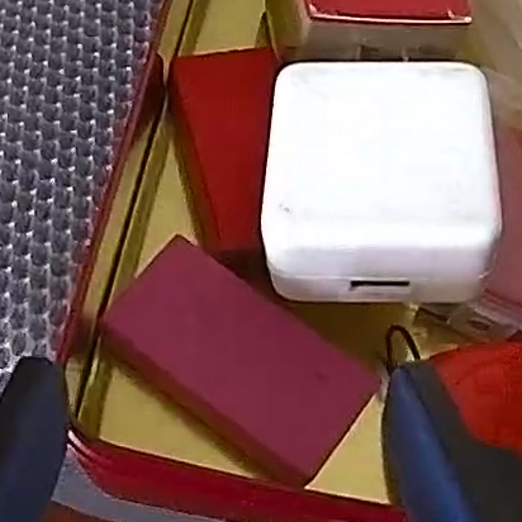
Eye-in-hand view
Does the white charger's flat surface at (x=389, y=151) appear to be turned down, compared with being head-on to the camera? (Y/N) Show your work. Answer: Normal (right, down, forward): (-0.04, -0.38, -0.93)
Result: N
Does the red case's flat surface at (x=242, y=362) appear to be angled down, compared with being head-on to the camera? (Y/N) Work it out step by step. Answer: Normal (right, down, forward): (0.13, -0.40, -0.91)
Result: N
